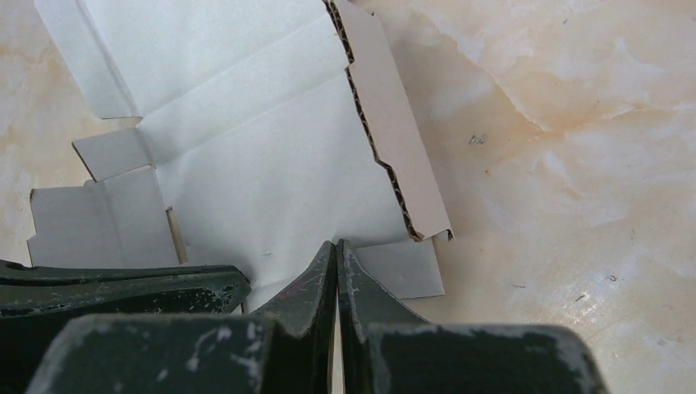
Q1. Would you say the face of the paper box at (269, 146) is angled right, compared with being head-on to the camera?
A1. no

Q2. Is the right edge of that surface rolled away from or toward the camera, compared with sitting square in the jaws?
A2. toward

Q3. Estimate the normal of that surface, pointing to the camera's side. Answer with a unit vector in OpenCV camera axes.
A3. x=-0.36, y=0.07, z=-0.93

